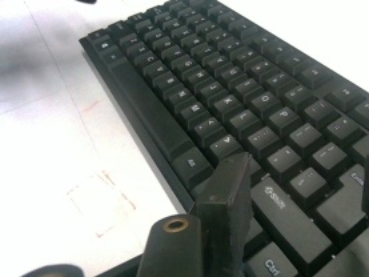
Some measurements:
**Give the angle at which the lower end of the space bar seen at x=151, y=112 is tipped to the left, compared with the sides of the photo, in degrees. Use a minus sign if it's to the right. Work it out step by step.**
Ends: lower x=183, y=153; upper x=115, y=65
Result: -38

